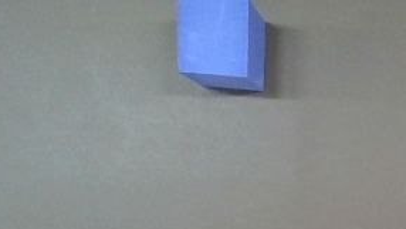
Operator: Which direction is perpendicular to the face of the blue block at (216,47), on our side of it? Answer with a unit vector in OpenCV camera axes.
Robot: x=-0.31, y=-0.12, z=-0.94
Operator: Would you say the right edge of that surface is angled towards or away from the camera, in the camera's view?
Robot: Towards.
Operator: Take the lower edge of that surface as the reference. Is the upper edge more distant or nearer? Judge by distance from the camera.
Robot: More distant.
